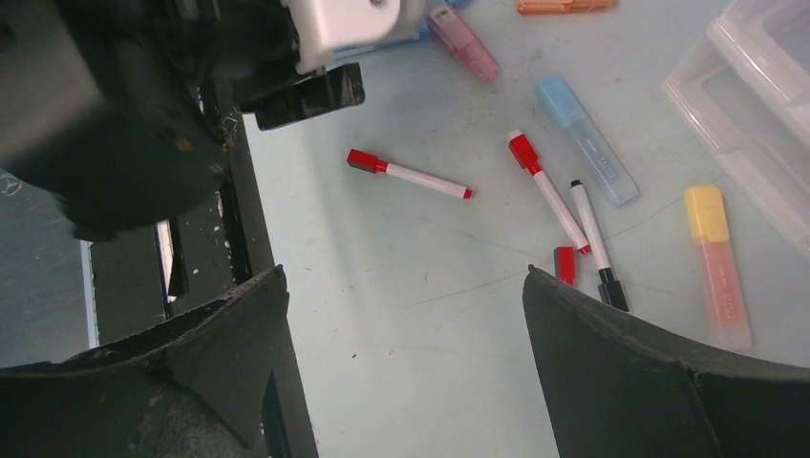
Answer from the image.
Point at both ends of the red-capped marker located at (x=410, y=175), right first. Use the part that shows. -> (x=472, y=195) and (x=347, y=155)
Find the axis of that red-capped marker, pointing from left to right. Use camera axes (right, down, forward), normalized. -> x=0.94, y=0.31, z=-0.15
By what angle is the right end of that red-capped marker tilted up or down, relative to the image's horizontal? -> 17° down
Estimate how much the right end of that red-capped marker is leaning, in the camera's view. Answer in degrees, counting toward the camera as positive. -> 10
